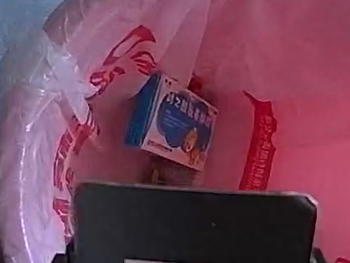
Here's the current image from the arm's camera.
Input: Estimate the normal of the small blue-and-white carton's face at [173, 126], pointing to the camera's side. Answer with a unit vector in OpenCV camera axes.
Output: x=0.79, y=0.20, z=-0.58
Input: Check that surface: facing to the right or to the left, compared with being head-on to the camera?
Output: right
